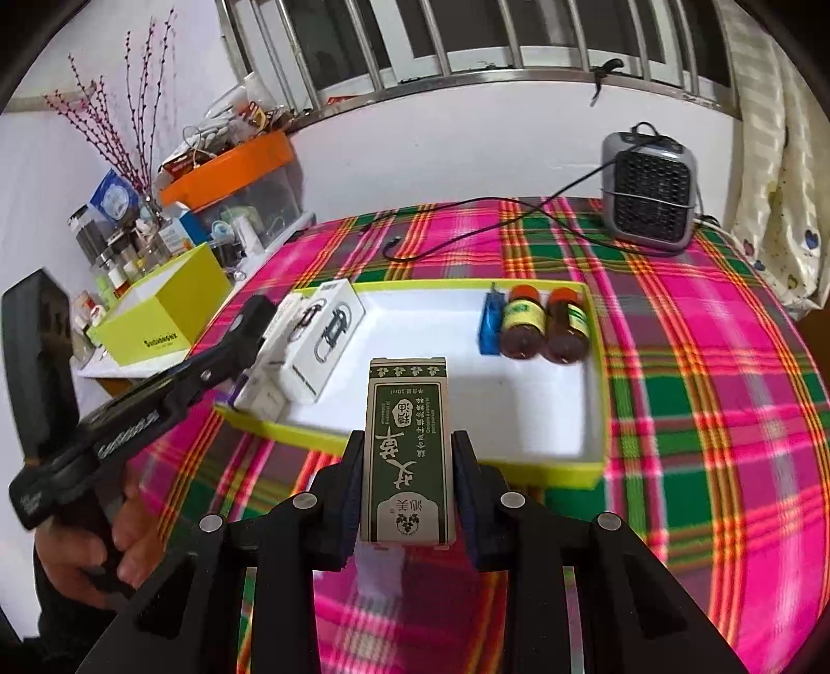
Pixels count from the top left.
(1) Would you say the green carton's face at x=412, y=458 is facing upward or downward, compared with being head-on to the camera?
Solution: upward
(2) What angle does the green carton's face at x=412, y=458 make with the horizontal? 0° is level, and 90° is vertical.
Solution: 15 degrees
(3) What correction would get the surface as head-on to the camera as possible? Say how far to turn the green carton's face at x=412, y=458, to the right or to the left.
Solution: turn it 2 degrees to the right
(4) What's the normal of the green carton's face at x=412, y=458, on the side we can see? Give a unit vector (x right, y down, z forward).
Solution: (-0.02, -0.62, -0.78)
